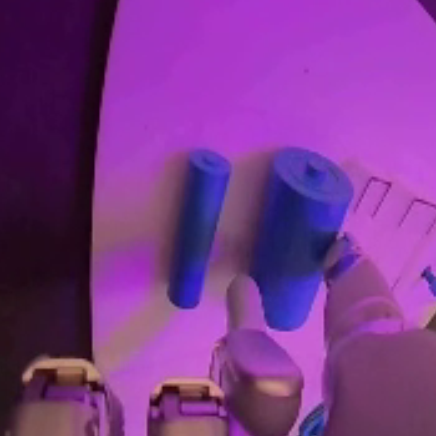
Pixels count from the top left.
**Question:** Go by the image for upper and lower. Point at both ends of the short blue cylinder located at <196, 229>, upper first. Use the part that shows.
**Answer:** <213, 151> and <181, 307>

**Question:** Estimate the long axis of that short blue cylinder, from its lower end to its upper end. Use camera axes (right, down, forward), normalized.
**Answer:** (0.25, -0.84, -0.48)

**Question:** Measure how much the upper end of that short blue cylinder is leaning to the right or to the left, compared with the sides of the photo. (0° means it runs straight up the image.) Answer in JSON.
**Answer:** {"direction": "right", "degrees": 12}

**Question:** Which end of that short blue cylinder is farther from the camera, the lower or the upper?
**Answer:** lower

